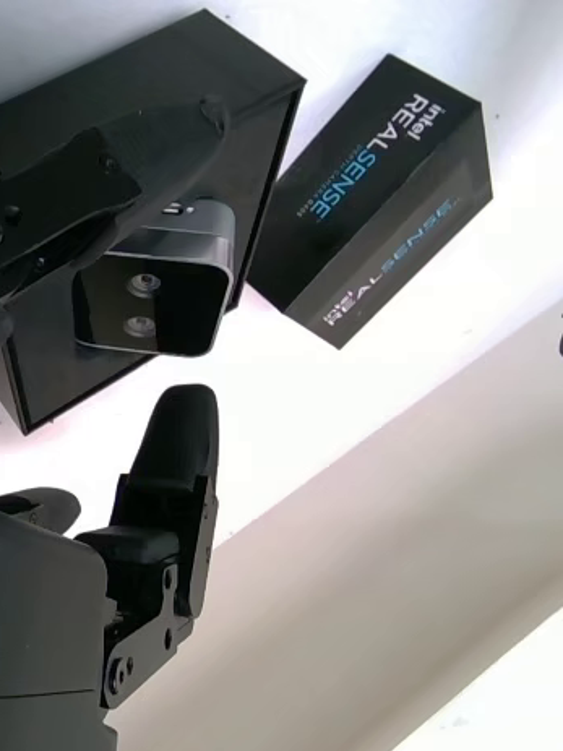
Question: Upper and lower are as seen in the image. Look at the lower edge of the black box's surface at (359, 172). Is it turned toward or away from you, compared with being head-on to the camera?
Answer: Toward

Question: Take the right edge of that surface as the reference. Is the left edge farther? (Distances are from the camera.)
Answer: Yep

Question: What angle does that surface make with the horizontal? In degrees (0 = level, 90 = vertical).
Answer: 87°

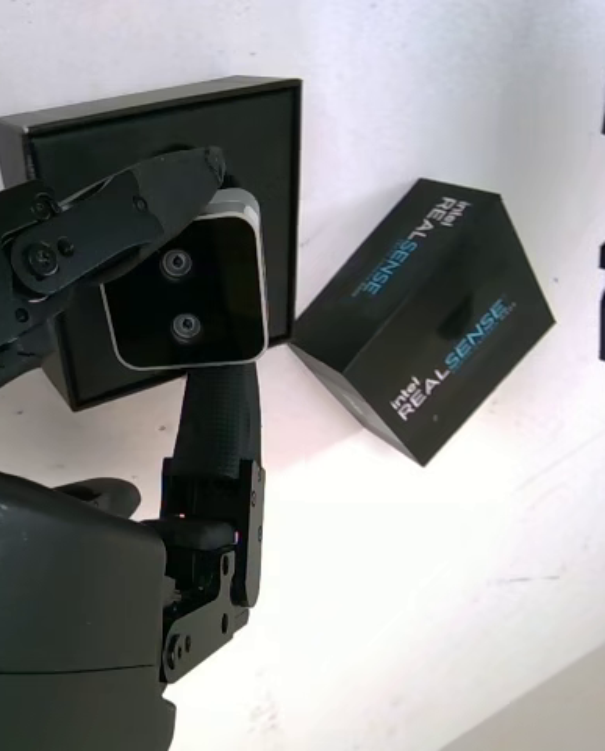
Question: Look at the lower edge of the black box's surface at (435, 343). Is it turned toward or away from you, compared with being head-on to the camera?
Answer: Away

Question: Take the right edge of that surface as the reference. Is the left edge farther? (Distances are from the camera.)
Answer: Nope

